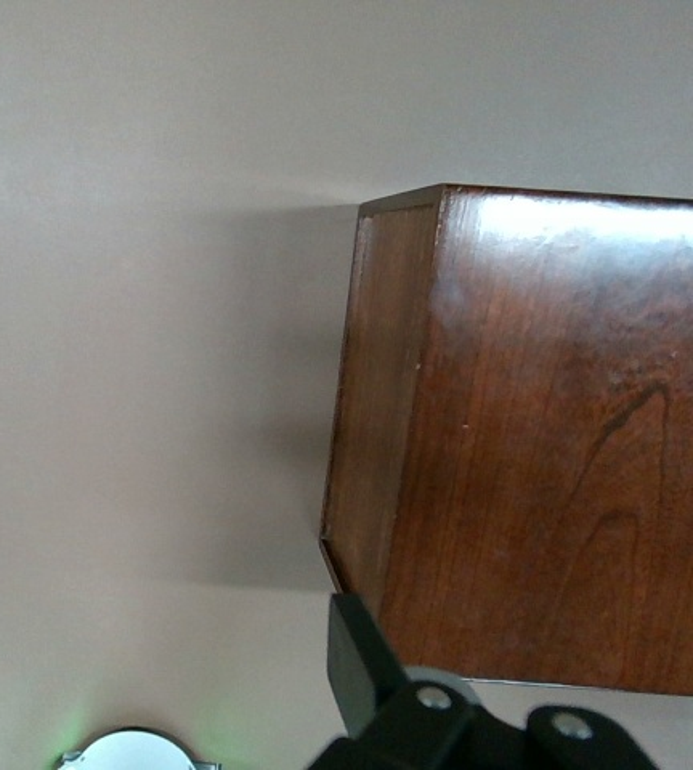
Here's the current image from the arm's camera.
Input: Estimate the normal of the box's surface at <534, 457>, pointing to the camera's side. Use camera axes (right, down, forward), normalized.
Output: (0.22, 0.22, -0.95)
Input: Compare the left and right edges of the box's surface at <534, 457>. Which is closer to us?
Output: The left edge.
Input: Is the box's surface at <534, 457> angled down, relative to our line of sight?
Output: Yep.
